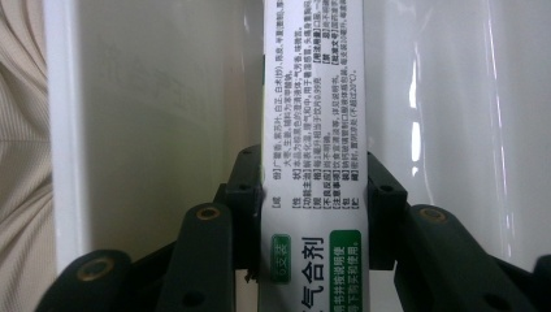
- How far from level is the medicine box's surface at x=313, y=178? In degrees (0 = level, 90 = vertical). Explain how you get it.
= Normal (right, down, forward): (-0.07, -0.15, -0.99)
Up: (-0.09, 0.00, -1.00)
Result: 8 degrees.
